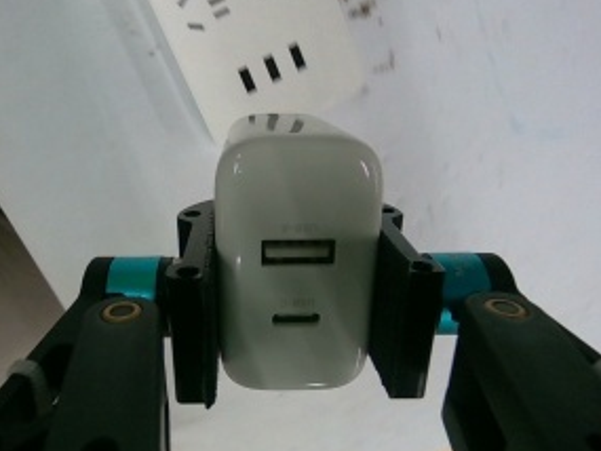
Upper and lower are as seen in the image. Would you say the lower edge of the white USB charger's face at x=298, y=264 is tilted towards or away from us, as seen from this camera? Away.
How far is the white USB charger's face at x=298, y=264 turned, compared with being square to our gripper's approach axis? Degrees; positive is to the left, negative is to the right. 0
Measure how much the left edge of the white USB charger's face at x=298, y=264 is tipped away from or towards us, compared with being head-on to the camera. Towards by 8°.
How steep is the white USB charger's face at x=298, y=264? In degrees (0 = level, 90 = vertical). 4°.
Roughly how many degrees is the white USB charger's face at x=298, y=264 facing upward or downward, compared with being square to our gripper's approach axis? 0°.
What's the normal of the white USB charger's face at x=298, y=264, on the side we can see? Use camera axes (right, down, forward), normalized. x=0.13, y=0.28, z=-0.95
